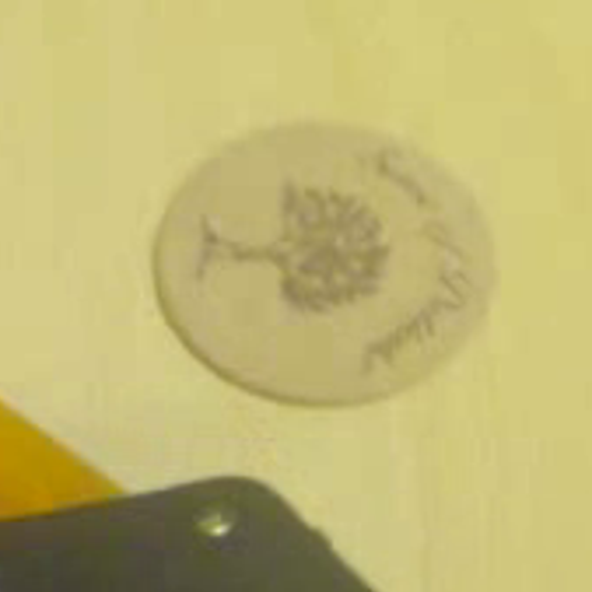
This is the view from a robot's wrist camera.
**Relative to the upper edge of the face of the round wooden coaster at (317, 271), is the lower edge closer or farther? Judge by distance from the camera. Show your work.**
Normal (right, down, forward): [0.35, -0.44, -0.83]
Result: closer

